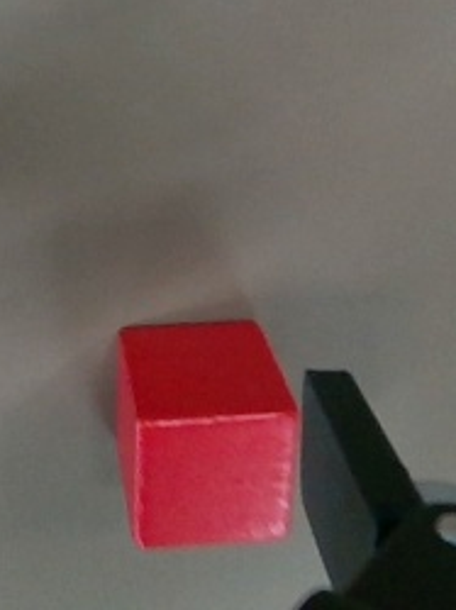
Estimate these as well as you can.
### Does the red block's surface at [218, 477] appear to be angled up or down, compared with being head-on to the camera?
Down.

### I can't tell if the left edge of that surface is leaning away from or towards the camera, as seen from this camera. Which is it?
Towards.

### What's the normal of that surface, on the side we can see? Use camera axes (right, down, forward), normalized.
(0.21, 0.53, -0.82)

